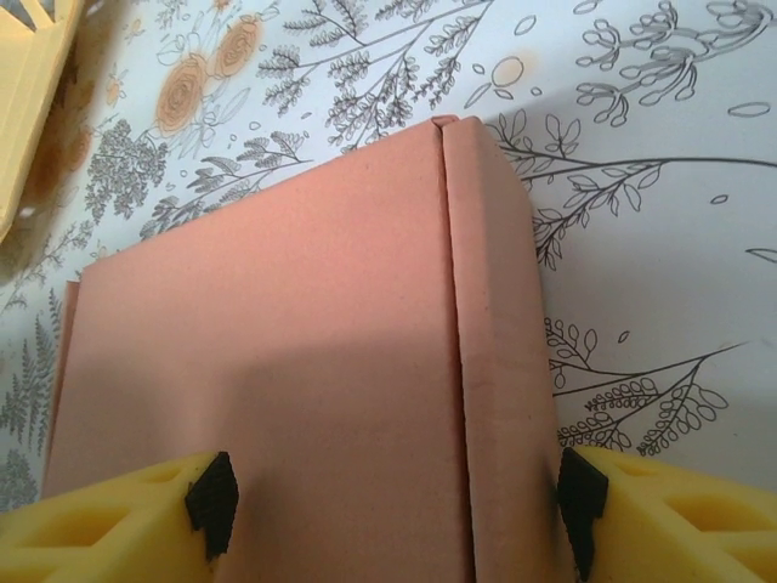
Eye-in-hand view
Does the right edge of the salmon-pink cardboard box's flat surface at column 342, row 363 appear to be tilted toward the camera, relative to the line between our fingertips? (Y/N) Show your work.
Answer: Normal (right, down, forward): x=-0.52, y=-0.18, z=-0.83
Line between the fingertips: x=1.00, y=-0.02, z=-0.01
Result: Y
